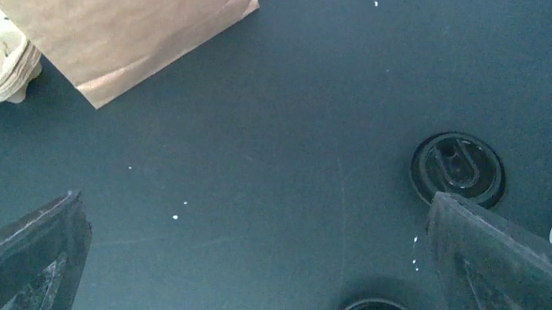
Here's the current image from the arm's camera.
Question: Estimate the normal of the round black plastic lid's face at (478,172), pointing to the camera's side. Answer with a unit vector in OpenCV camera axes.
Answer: [-0.16, -0.34, -0.93]

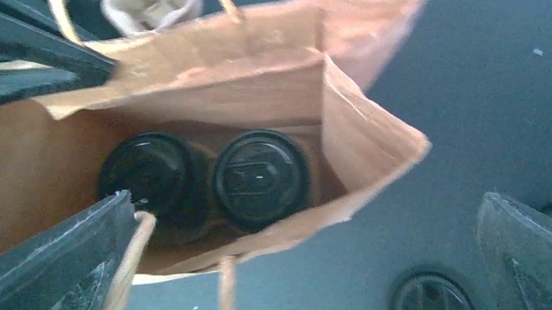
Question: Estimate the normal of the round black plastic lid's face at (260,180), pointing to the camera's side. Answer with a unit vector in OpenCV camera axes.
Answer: [-0.10, -0.19, -0.98]

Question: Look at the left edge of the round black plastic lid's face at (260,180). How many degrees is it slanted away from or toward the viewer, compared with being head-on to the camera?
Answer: away by 8°

